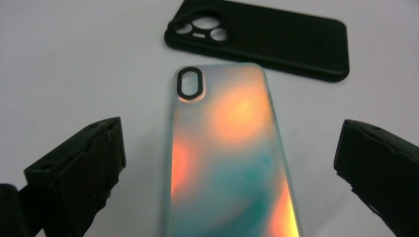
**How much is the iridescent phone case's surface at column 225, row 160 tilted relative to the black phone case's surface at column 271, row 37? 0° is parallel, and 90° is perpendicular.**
1 degree.

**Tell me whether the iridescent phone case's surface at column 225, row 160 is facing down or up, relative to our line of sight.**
Up.

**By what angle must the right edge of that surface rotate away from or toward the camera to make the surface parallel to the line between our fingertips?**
Turn it 1 degree toward the camera.

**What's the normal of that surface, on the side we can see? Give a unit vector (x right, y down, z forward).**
x=0.02, y=-0.50, z=-0.87

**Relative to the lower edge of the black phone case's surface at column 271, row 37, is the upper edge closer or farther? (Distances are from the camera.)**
Farther.

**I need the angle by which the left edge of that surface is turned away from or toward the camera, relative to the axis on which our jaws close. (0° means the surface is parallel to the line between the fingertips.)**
1 degree toward.

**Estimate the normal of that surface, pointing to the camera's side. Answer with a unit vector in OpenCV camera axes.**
x=0.02, y=-0.49, z=-0.87

